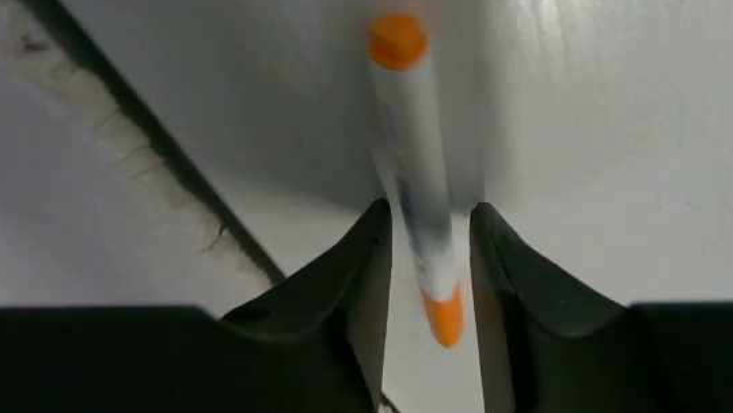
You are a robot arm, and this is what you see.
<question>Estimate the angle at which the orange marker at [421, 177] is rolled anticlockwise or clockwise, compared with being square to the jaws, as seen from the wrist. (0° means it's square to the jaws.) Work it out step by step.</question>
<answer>Ends: upper [394, 15]; lower [449, 347]
Axis, lower to upper (right, down, forward): [-0.19, -0.67, -0.72]
Fingers: [0.07, -0.84, 0.54]
Result: 6 deg anticlockwise</answer>
